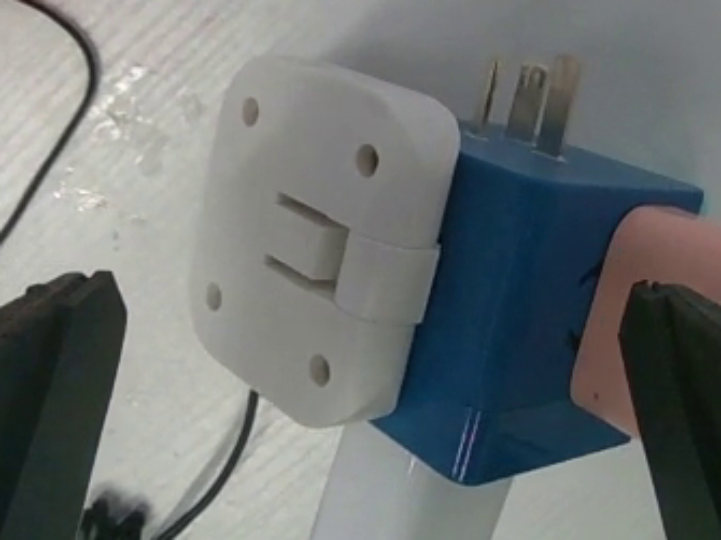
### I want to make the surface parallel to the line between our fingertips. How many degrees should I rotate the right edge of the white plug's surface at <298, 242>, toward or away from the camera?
Turn it away from the camera by 44°.

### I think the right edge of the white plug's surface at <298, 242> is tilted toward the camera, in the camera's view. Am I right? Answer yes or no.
Yes.

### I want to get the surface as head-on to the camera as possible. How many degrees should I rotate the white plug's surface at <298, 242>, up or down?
Turn it up by 2°.

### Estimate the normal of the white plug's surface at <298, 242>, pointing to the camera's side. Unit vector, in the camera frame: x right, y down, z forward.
(-0.71, 0.05, -0.70)

